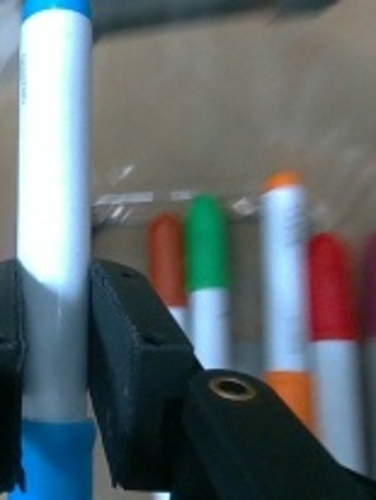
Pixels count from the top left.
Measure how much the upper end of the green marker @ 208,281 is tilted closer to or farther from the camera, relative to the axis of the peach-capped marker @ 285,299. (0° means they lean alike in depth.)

Farther by 4 degrees.

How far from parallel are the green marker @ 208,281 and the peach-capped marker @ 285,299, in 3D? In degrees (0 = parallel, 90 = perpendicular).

4 degrees.

